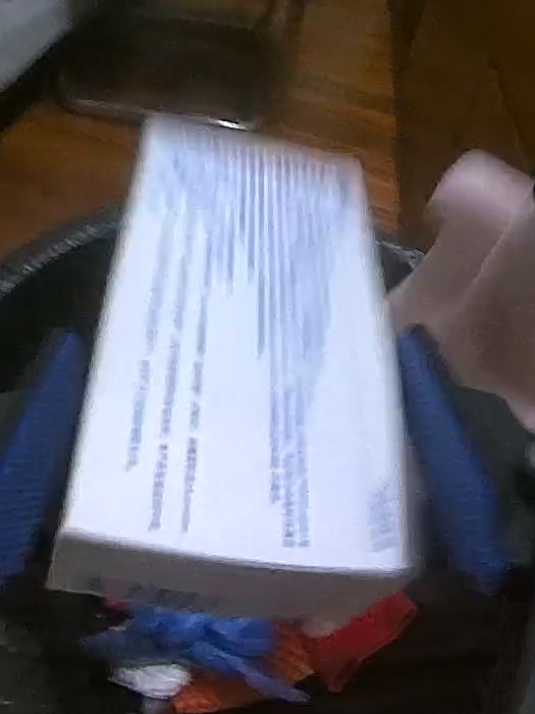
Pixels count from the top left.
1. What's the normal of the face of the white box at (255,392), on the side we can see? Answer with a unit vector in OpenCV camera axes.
[0.20, -0.40, -0.89]
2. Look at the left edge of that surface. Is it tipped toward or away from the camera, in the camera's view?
Toward
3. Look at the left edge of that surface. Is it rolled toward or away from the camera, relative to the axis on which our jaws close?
Toward
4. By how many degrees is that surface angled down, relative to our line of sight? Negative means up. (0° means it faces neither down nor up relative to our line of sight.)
-21
